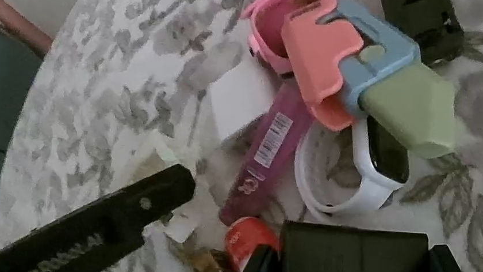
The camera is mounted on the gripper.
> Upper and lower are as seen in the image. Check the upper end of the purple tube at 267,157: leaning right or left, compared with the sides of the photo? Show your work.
Ends: upper 305,87; lower 232,228
Result: right
